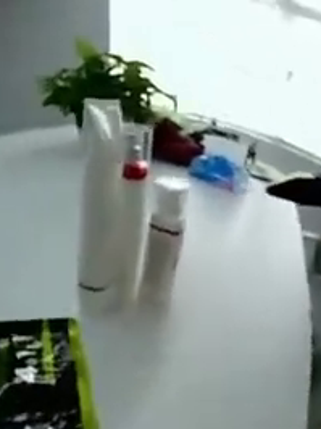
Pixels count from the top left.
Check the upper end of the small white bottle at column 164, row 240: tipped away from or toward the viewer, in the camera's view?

toward the viewer

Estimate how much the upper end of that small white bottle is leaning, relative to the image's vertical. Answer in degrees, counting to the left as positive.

-7

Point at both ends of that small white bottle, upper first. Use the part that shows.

column 171, row 177 and column 155, row 304

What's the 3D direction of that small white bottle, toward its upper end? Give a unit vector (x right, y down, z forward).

x=0.13, y=-0.95, z=-0.28

